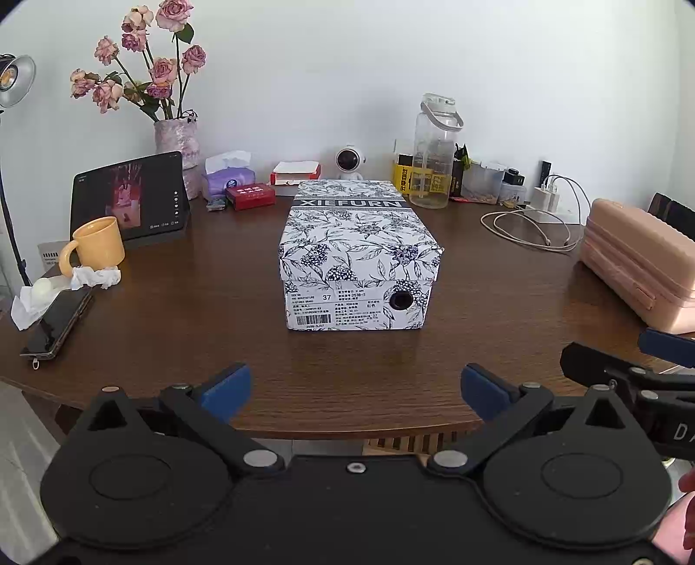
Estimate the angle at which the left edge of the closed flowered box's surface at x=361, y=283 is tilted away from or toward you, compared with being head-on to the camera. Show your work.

Normal (right, down, forward): (0.07, 0.53, -0.84)
Result: Toward by 7 degrees.

